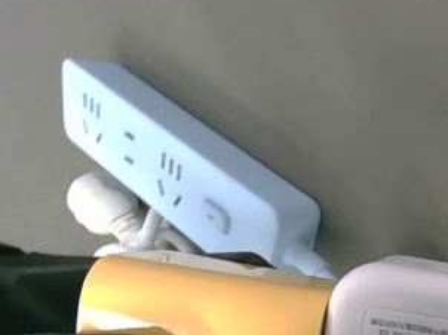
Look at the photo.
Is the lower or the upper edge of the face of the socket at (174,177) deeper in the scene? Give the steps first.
Normal (right, down, forward): x=-0.82, y=0.11, z=-0.56
Result: Lower

